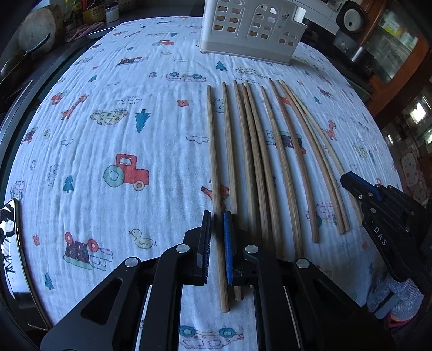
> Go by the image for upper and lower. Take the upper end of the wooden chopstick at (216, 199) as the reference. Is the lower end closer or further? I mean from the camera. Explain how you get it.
Ends: lower (225, 312); upper (208, 84)
Axis, upper to lower (right, down, forward): (0.07, 0.92, -0.40)
Result: closer
